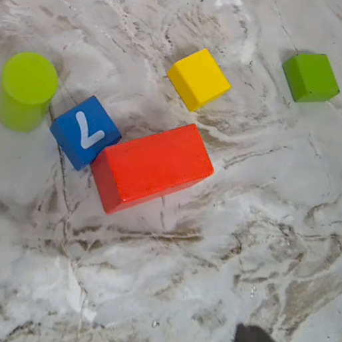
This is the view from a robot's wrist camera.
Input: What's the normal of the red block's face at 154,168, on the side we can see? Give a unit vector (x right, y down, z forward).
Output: (0.42, -0.25, -0.87)
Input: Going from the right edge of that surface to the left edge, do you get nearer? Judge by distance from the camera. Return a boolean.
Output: True
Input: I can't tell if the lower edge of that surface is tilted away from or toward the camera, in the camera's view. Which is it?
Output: Toward.
